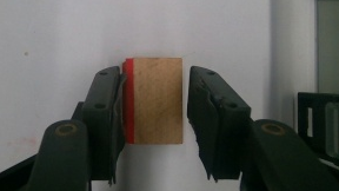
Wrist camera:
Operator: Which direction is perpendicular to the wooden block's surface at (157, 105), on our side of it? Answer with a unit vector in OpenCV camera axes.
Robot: [0.13, 0.11, -0.99]
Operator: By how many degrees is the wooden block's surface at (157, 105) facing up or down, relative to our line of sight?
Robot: down by 9 degrees
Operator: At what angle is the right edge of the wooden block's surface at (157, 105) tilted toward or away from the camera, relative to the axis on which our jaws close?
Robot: toward the camera by 1 degree
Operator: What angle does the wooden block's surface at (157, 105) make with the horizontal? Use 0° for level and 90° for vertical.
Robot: 2 degrees
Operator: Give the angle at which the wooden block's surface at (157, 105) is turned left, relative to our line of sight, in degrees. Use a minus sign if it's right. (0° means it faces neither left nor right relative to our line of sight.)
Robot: -5
